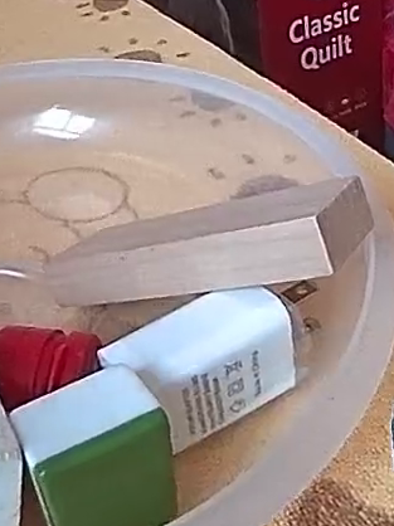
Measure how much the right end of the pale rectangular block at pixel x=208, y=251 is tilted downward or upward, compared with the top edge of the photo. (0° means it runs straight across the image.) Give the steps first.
Ends: right x=372, y=218; left x=43, y=279
Result: Up by 10 degrees.
